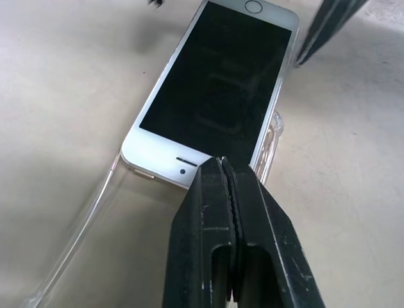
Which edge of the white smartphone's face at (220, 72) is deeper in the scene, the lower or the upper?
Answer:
Upper
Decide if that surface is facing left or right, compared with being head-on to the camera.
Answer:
Right
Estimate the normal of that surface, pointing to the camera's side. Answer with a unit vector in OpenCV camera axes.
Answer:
(0.10, -0.36, -0.93)
